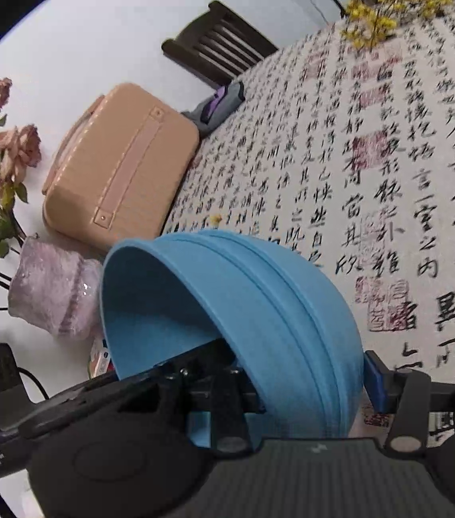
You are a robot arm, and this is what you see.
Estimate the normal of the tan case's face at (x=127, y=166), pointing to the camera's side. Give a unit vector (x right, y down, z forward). [0.60, -0.07, -0.80]
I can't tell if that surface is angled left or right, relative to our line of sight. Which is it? Right
